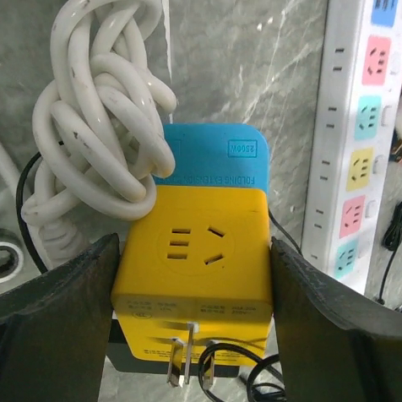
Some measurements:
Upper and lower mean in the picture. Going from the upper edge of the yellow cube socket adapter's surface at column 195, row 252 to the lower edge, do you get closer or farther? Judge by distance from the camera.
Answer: Closer
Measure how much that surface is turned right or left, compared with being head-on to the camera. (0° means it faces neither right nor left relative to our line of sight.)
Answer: Left by 3°
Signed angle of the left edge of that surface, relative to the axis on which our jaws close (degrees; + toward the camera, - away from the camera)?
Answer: -1
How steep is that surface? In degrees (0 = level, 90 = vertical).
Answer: 69°
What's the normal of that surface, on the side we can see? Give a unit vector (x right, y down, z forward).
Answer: [-0.03, -0.68, -0.73]
